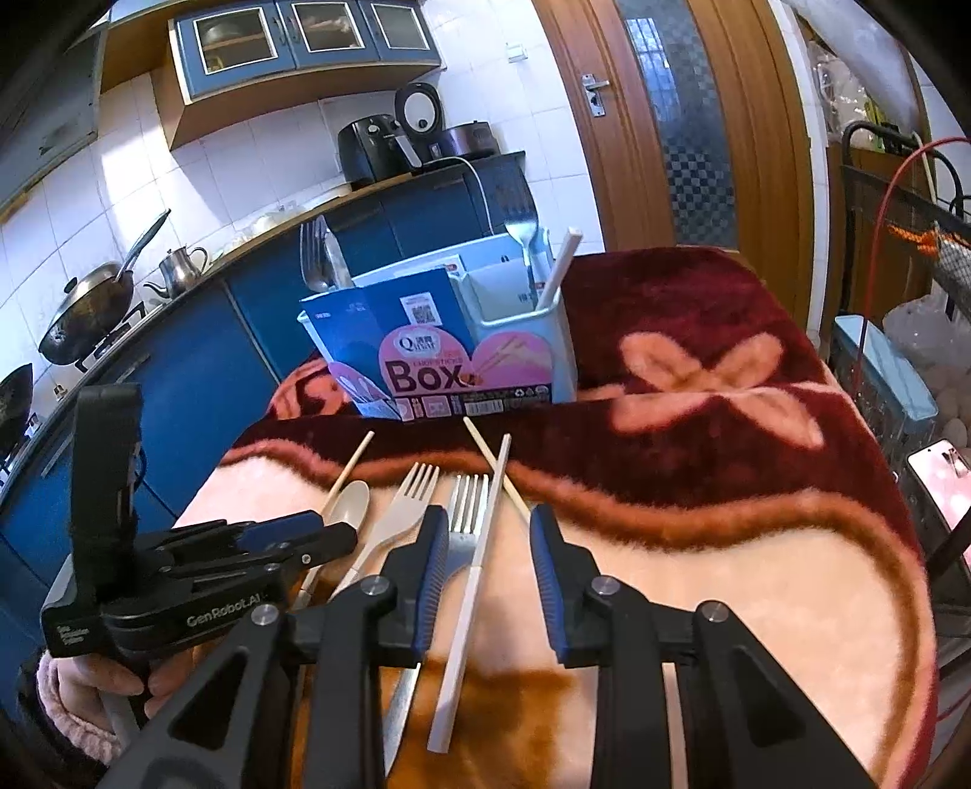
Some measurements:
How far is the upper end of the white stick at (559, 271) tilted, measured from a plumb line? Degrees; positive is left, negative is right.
-28

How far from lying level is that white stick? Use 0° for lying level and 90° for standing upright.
50°

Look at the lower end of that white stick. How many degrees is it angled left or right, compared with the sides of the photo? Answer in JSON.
{"direction": "left", "degrees": 24}

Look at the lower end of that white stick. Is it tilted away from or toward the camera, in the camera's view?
away

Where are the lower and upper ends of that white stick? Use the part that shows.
(541, 312) and (577, 230)

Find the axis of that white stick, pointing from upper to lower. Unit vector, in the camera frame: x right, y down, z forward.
(-0.12, 0.38, 0.92)

